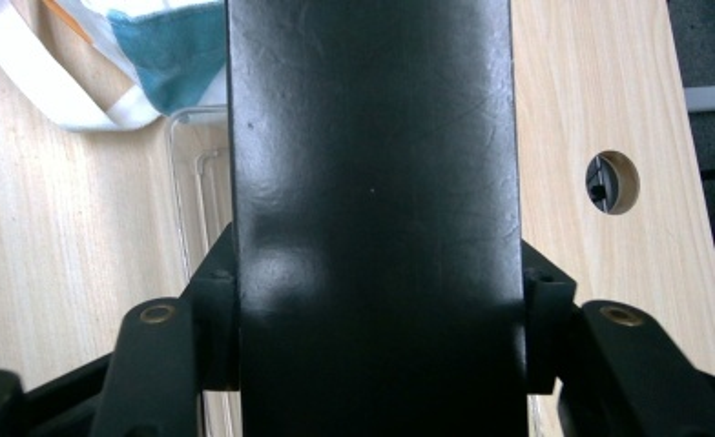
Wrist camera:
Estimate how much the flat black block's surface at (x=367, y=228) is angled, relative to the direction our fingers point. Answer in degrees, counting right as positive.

0

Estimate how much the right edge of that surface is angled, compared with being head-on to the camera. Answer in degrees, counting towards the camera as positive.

-6

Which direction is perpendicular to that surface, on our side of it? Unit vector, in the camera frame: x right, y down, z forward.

x=0.08, y=-0.01, z=-1.00

